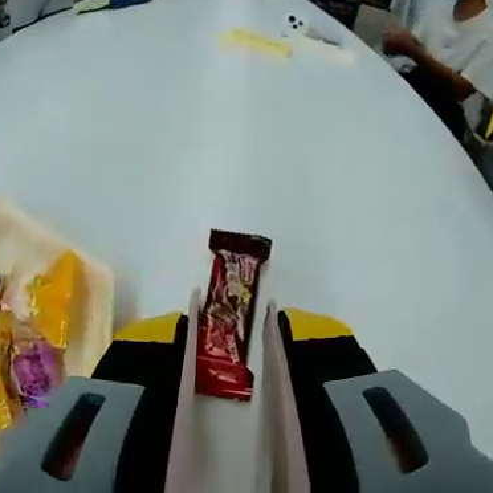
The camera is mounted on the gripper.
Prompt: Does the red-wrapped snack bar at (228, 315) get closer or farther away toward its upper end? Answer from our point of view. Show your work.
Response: Ends: upper (238, 232); lower (217, 396)
Axis, lower to upper (right, down, forward): [0.08, -0.88, 0.48]
Result: Farther away

